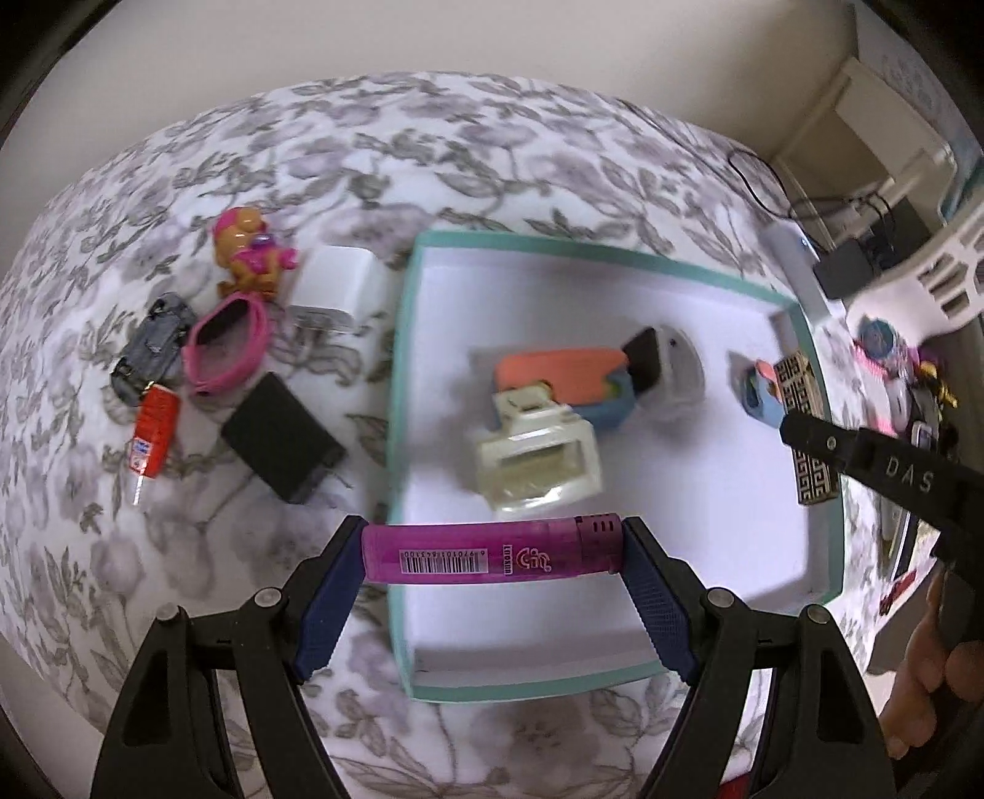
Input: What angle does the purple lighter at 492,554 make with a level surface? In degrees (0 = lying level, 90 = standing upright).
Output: 5°
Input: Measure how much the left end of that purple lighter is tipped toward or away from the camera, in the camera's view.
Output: Toward the camera by 2°
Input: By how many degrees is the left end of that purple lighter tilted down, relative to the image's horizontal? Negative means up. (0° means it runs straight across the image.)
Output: 3
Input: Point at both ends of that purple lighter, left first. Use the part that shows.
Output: 360,555 and 624,542
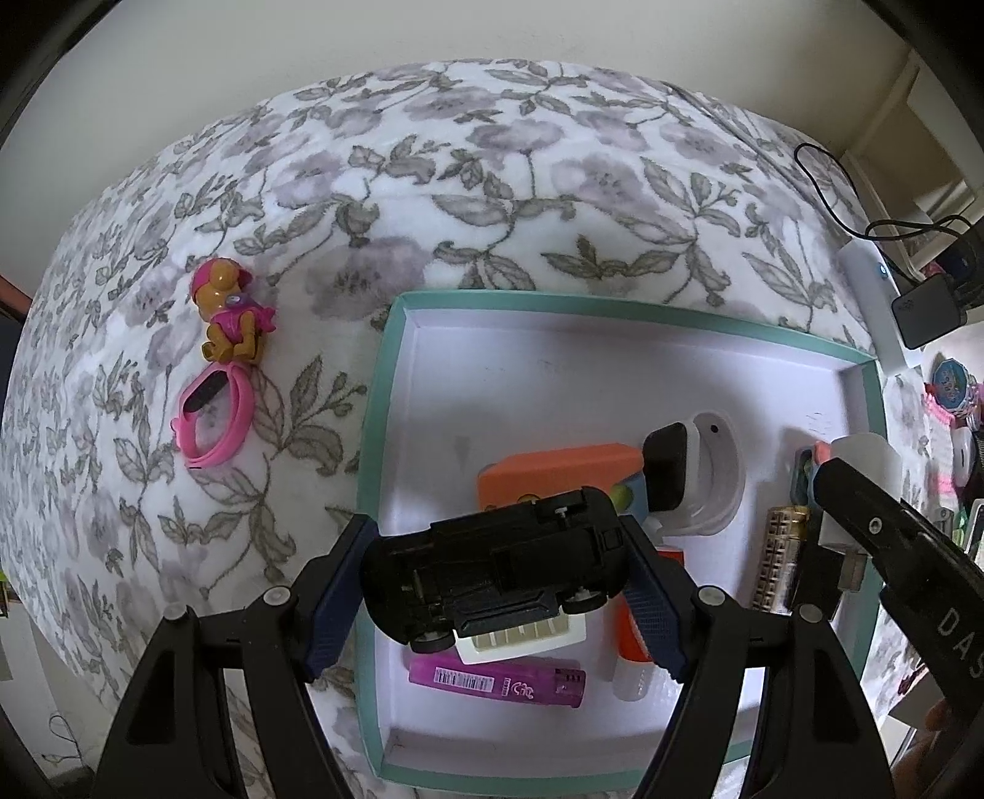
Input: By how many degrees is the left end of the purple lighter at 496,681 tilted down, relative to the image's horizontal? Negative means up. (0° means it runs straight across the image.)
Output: -7
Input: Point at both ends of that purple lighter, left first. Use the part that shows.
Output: 410,666 and 584,687
